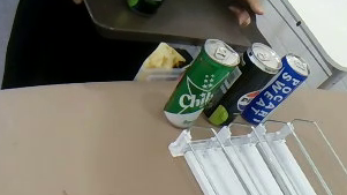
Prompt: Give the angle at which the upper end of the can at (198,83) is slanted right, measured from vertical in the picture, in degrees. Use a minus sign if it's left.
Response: 33

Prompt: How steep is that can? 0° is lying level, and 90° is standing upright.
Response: 86°

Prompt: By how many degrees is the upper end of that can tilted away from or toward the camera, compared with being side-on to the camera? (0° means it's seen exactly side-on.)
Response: 35° toward

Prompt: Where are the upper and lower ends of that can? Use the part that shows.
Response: (225,44) and (173,124)

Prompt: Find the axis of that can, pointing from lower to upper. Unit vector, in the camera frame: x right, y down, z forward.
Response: x=0.39, y=-0.69, z=-0.61

